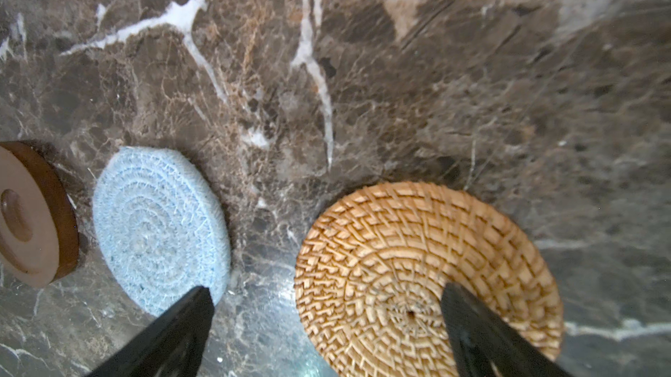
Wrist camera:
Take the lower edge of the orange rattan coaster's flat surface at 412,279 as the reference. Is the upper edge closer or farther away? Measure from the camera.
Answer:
Closer
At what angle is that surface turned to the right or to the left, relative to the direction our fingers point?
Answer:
19 degrees left
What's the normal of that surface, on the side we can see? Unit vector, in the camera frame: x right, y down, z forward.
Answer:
(-0.28, 0.29, -0.92)
